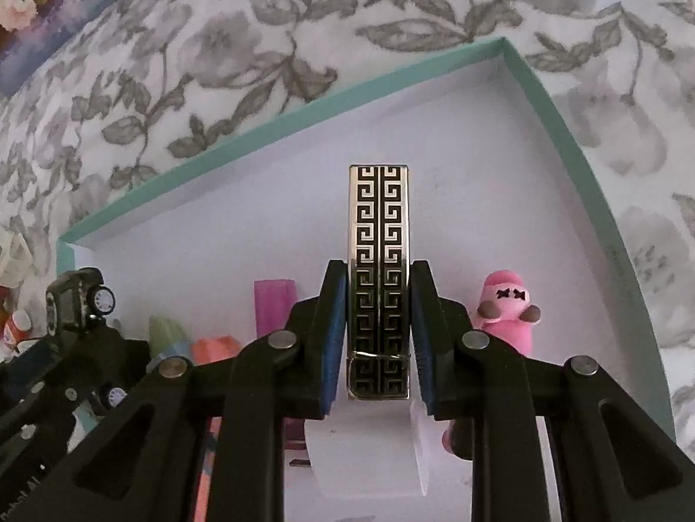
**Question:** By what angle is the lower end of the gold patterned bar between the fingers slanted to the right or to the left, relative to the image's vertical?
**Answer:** 1° to the right.

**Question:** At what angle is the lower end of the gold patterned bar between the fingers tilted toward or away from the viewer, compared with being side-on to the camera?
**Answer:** 2° toward the viewer.

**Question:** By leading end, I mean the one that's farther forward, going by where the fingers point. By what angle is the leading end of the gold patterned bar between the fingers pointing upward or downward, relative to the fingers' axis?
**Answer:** 57° upward.

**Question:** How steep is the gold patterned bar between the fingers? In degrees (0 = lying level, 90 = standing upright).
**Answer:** 1°.

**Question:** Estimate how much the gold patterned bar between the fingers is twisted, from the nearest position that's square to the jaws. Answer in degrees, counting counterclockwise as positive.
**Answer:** 1

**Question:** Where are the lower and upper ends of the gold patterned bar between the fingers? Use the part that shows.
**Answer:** x=380, y=399 and x=377, y=165

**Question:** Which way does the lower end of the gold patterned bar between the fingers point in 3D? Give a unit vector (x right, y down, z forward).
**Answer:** (0.00, 1.00, -0.09)

